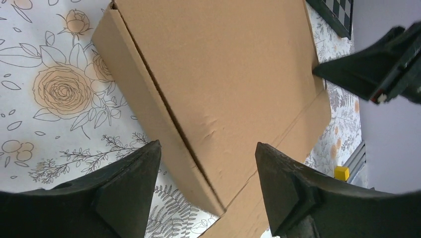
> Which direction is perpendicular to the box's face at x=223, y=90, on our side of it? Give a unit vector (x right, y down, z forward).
x=0.64, y=-0.01, z=-0.77
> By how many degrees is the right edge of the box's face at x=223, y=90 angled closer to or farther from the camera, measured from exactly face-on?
44 degrees farther from the camera
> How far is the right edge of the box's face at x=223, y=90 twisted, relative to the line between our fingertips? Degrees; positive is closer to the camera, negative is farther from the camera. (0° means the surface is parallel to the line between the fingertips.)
-40
